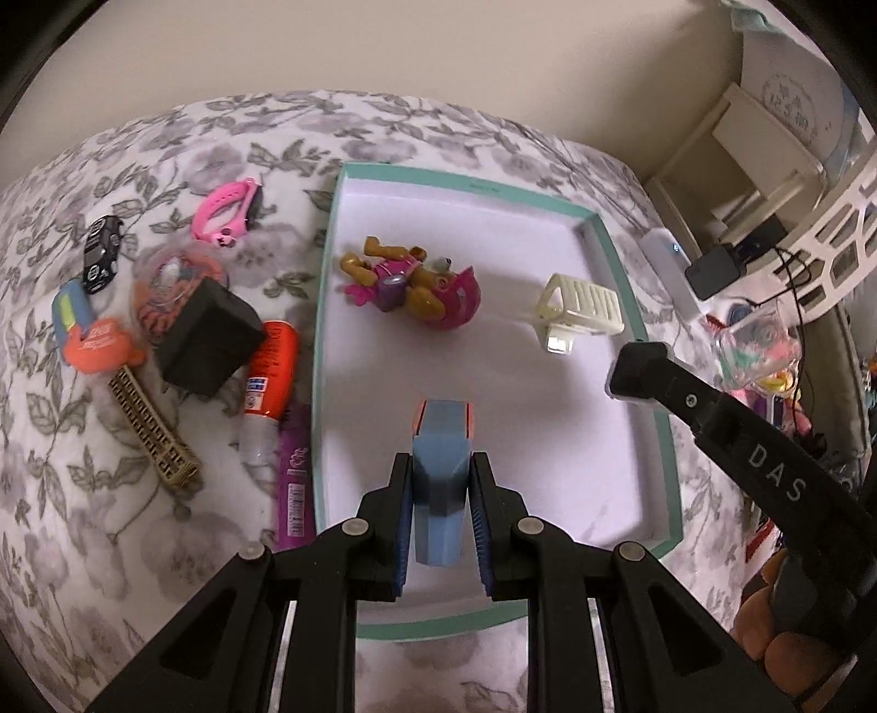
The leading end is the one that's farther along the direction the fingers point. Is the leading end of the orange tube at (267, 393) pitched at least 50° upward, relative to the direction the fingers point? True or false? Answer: true
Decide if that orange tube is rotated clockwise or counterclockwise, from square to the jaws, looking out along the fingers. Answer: clockwise
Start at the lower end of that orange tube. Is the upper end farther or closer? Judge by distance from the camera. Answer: farther
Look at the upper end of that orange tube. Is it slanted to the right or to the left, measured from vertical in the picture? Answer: to the right
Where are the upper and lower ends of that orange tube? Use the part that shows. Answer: (286, 322) and (253, 465)
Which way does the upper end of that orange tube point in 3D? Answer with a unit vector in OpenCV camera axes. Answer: [0.13, -0.93, 0.34]
